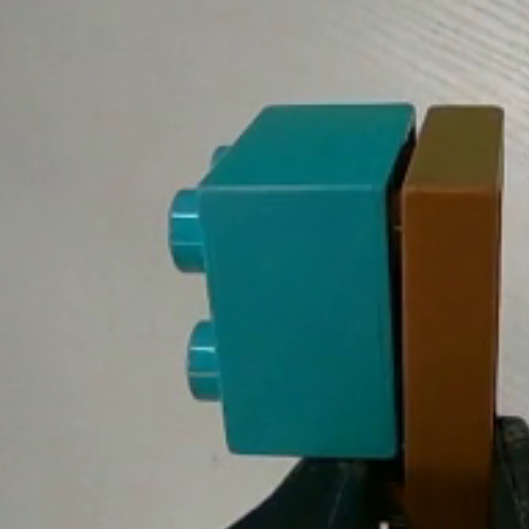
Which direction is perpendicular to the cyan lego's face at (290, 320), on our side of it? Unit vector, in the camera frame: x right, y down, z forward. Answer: x=-0.25, y=0.36, z=-0.90
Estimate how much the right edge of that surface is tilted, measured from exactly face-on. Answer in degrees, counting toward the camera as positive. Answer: 15
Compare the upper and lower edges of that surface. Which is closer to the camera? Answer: the upper edge
